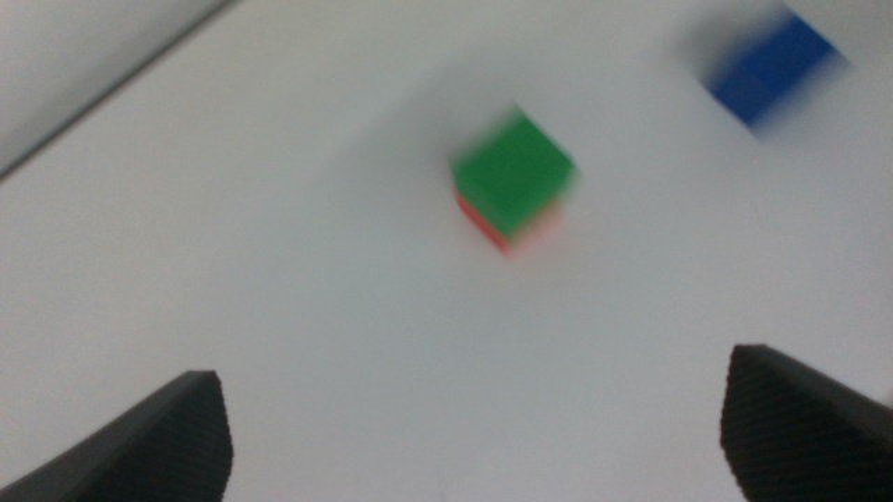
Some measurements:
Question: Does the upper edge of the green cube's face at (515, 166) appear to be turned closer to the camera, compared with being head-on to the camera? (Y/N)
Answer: N

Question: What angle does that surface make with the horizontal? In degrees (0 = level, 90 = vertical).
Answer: 9°

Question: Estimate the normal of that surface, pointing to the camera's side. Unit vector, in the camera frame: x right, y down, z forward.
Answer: (-0.10, -0.09, -0.99)

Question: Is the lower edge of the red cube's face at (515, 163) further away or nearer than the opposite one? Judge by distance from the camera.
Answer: nearer

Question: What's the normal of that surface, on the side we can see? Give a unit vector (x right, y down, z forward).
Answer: (-0.10, -0.09, -0.99)

